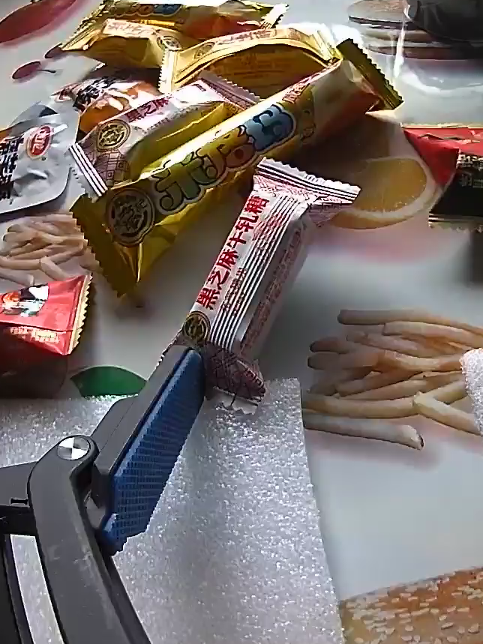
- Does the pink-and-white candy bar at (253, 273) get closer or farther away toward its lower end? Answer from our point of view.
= Closer
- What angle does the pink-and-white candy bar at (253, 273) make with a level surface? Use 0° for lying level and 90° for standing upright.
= 13 degrees
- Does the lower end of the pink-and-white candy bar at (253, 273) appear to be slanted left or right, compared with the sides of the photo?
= Left
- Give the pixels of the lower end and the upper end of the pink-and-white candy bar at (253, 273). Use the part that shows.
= (204, 384) and (306, 163)
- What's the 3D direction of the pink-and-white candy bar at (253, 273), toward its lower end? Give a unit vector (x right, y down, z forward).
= [-0.41, 0.91, -0.11]
